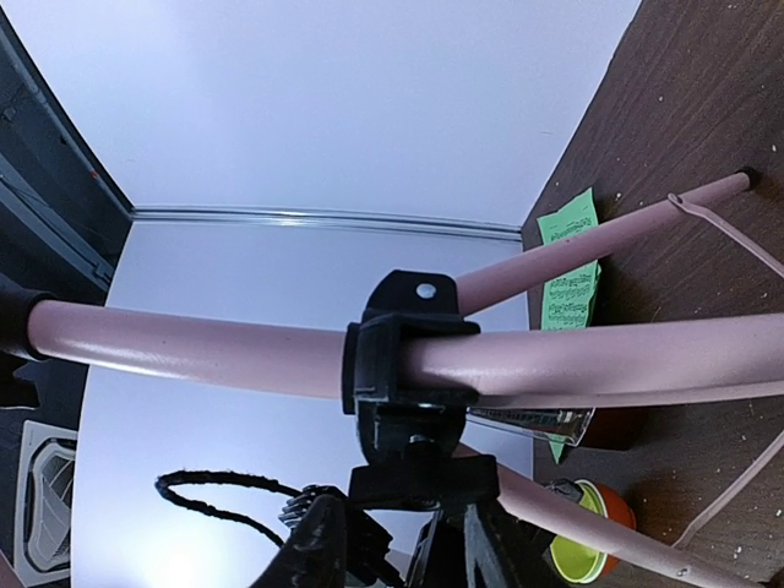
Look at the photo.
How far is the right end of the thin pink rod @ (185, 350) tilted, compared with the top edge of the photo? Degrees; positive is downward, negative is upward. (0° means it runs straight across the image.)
8

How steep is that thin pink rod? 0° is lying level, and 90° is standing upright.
89°

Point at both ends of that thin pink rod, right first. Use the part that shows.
(342, 367) and (28, 325)

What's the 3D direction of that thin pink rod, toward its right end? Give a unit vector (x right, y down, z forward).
x=1.00, y=0.07, z=-0.01

